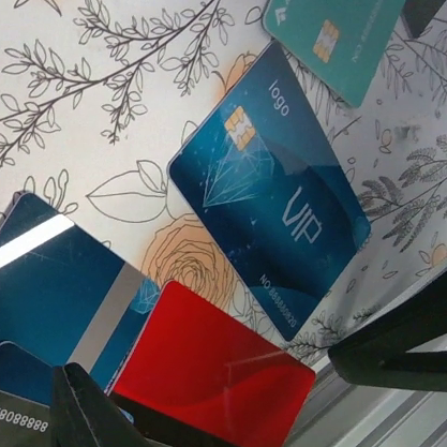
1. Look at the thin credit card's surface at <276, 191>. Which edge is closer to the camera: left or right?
The left edge.
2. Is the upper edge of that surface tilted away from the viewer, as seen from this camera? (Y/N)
N
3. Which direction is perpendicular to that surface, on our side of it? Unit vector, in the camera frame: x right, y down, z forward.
x=0.75, y=0.17, z=-0.64
